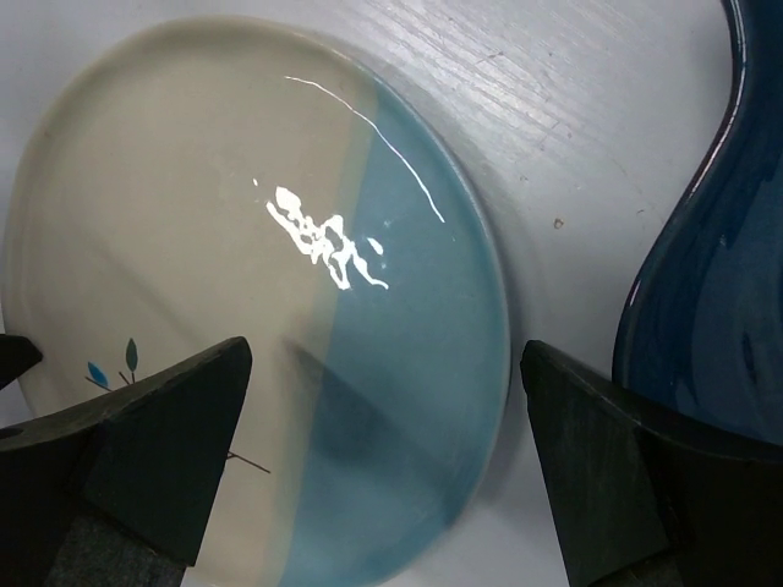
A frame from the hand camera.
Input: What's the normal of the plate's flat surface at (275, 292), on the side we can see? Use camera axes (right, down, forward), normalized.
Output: [-0.33, 0.17, -0.93]
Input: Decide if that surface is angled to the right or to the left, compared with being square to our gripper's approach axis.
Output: to the left
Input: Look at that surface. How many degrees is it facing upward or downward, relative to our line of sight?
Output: 11° downward
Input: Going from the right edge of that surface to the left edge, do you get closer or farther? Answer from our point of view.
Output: farther
